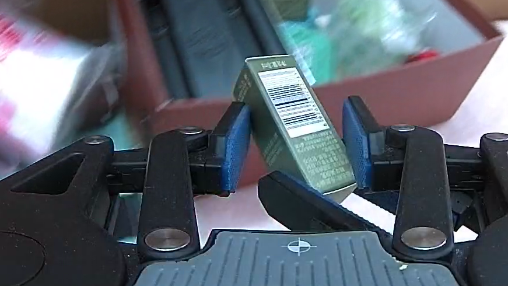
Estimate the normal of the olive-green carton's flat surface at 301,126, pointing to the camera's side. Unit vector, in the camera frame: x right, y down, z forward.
[0.14, -0.52, -0.85]
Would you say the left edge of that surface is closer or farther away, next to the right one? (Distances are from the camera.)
Closer.
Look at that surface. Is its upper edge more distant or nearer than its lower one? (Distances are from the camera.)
More distant.
